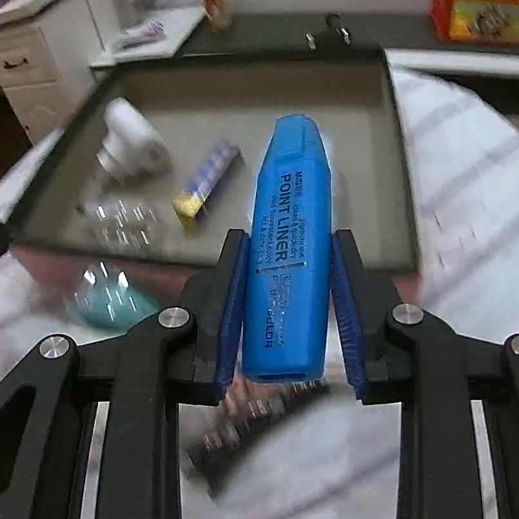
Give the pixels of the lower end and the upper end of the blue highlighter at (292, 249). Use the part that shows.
(281, 384) and (302, 113)

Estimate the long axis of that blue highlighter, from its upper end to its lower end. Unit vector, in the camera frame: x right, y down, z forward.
(-0.11, 0.88, -0.46)

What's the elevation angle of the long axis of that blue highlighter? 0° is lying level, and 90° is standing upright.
4 degrees

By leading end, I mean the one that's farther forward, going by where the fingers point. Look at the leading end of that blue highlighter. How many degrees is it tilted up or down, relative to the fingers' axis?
up by 31 degrees

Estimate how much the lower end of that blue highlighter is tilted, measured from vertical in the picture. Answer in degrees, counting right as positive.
-4

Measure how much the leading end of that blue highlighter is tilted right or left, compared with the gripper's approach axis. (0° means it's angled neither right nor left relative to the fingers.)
right by 5 degrees

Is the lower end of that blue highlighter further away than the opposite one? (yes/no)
no

